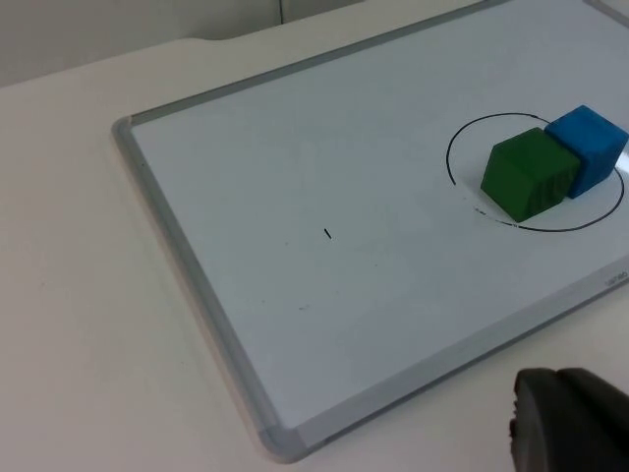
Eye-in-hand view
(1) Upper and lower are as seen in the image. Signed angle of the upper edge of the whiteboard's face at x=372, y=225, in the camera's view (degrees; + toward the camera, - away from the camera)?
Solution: -42
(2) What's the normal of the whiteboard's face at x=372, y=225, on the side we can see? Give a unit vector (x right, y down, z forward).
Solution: [-0.04, -0.66, -0.75]
